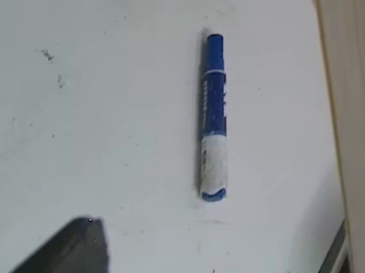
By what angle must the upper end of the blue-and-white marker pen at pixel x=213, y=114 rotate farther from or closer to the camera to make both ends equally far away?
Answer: turn it 22 degrees closer to the camera
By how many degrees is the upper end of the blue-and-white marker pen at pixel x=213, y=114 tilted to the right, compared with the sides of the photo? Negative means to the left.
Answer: 1
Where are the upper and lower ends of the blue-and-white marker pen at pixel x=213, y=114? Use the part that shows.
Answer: x=214, y=33 and x=212, y=201
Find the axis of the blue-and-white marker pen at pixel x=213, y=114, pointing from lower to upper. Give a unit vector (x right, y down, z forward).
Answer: x=-0.01, y=-0.94, z=0.34
